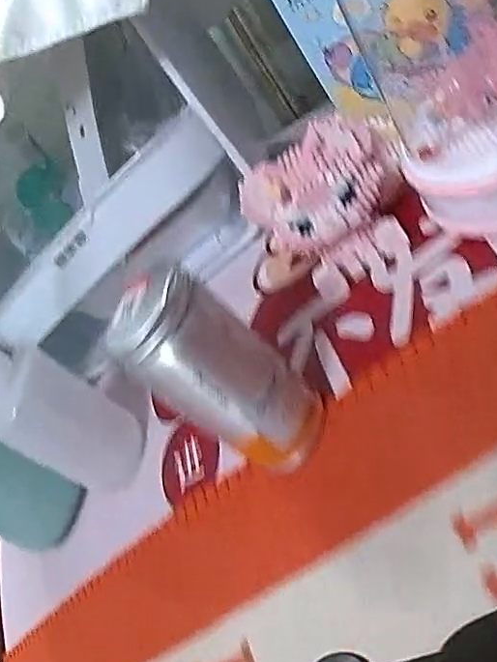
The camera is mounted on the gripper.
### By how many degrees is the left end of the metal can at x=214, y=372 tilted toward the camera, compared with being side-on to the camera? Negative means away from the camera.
26

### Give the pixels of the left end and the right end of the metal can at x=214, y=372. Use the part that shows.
x=127, y=286 and x=308, y=452

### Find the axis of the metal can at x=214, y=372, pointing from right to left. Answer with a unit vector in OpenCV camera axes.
(-0.66, -0.62, -0.43)

